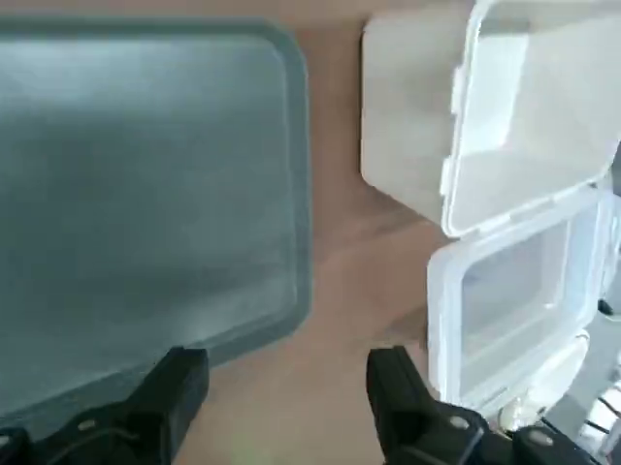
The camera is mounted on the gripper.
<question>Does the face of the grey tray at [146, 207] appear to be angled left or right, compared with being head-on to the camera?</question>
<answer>Right</answer>
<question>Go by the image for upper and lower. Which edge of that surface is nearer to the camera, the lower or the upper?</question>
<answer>The upper edge</answer>
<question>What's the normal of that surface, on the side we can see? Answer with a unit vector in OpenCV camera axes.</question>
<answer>x=0.52, y=0.38, z=-0.77</answer>
